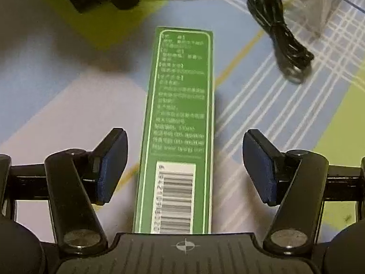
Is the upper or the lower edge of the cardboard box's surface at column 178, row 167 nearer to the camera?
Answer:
Lower
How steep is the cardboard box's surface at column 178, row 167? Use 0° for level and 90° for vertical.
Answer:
2°
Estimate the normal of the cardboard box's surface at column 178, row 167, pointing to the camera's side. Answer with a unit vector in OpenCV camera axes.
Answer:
[0.02, -0.36, -0.93]
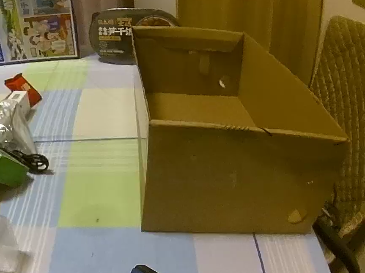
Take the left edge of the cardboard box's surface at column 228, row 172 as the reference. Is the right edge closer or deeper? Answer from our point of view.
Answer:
Deeper
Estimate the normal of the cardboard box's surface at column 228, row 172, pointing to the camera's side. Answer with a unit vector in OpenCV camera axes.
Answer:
[0.13, 0.55, -0.83]
